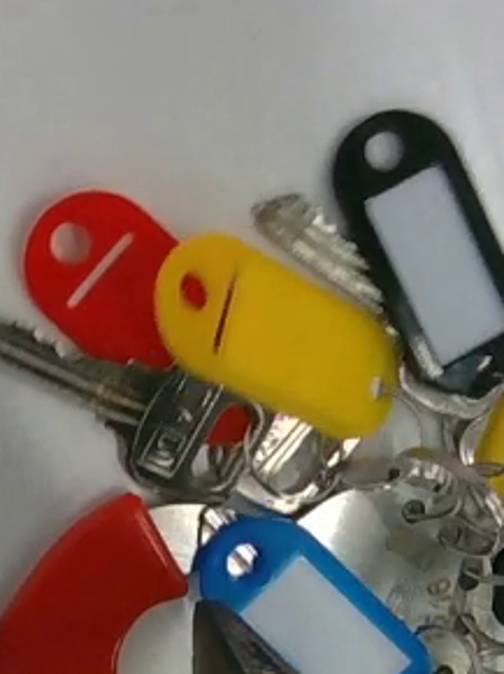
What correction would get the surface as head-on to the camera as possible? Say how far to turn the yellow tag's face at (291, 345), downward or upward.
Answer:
turn it down by 4°
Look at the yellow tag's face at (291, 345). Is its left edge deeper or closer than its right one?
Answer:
closer
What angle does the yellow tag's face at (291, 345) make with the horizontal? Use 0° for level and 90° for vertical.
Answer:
13°
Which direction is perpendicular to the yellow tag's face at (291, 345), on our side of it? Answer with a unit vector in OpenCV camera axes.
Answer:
(0.52, -0.06, -0.85)
